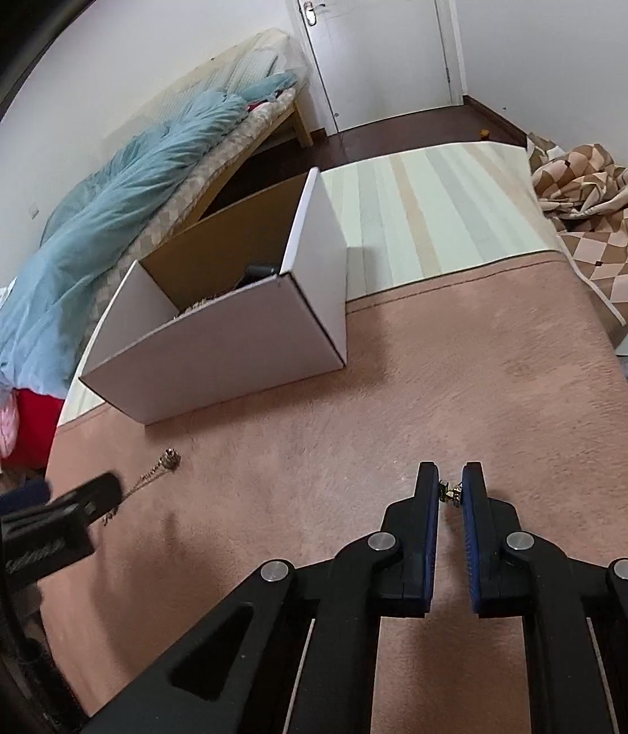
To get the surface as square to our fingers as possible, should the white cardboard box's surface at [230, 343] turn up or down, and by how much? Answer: turn it 43° up
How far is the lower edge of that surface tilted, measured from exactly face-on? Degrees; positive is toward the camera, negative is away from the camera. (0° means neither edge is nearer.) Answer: -51
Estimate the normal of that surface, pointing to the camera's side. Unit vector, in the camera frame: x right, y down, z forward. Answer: x=-0.01, y=0.81, z=-0.59
